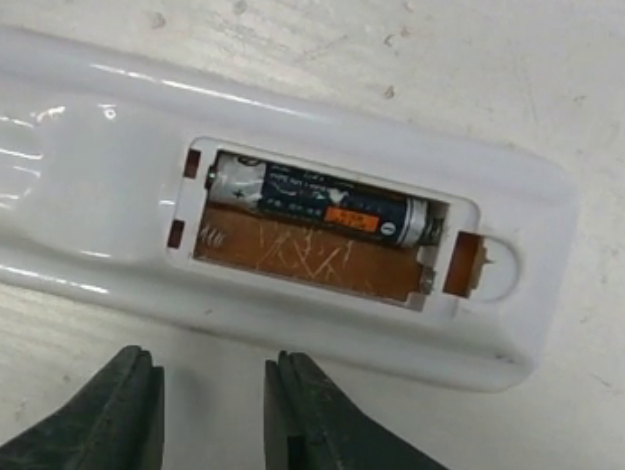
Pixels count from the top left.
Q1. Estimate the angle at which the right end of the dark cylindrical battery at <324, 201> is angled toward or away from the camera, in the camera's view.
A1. away by 7°

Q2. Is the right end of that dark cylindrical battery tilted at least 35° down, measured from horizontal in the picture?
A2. no

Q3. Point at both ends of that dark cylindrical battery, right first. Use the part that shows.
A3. <440, 232> and <211, 172>

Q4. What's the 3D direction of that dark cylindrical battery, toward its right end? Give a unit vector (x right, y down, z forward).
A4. x=0.96, y=0.25, z=0.12

